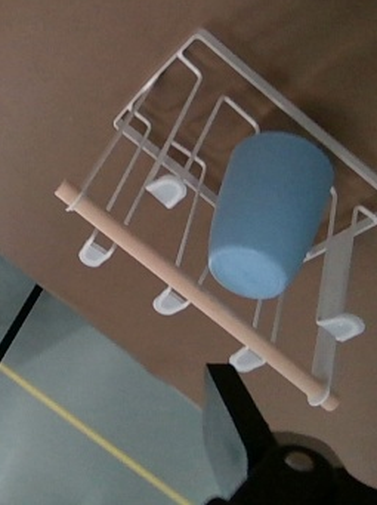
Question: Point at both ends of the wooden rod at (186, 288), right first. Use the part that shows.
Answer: (337, 407) and (57, 187)

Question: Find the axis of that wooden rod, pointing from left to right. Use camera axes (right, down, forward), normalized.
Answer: (0.73, 0.58, 0.34)

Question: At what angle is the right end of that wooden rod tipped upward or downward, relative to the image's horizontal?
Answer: 38 degrees down.

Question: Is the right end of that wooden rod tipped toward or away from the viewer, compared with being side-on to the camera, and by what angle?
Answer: 24 degrees away.

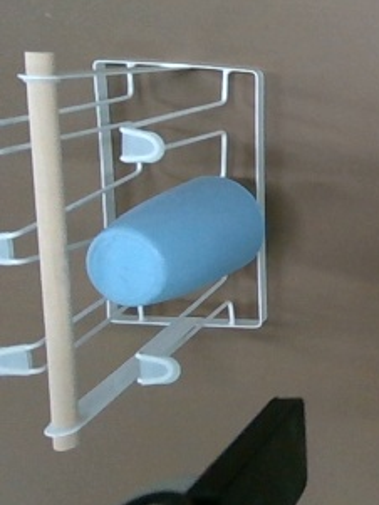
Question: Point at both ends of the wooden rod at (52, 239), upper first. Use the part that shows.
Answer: (38, 52) and (65, 430)

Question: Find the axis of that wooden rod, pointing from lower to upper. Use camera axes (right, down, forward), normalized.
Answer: (-0.05, -0.94, -0.34)

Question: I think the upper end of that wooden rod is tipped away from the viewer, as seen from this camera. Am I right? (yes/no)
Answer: No.

